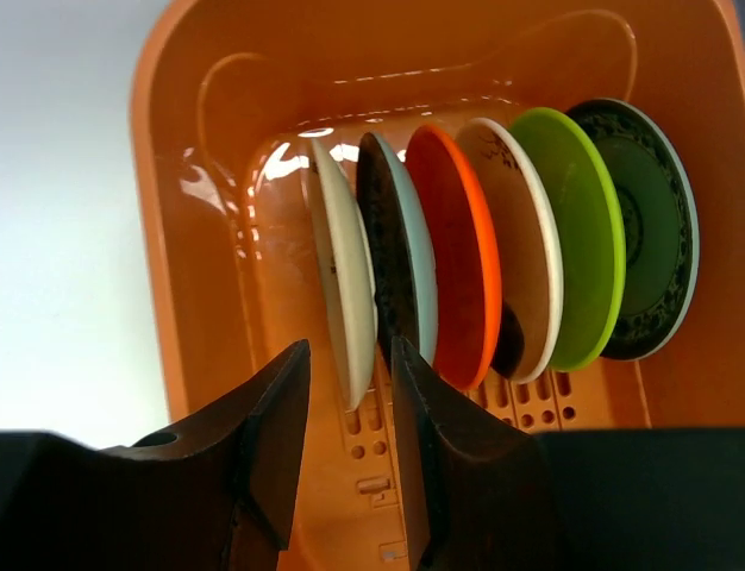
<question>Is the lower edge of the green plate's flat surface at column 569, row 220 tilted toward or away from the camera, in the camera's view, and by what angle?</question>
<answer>Away by 6°</answer>
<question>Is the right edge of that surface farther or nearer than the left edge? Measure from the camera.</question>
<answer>Nearer</answer>
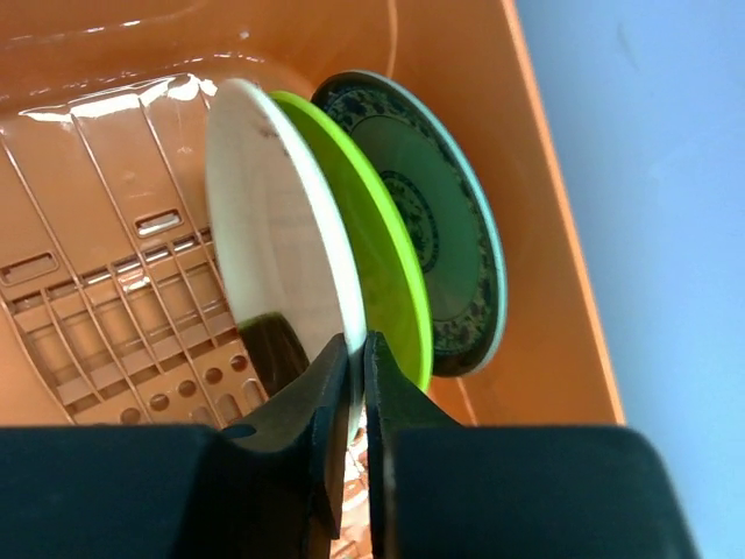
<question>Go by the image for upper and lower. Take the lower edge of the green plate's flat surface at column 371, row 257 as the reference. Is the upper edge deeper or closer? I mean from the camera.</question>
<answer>Closer</answer>
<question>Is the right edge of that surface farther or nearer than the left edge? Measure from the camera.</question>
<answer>Nearer</answer>
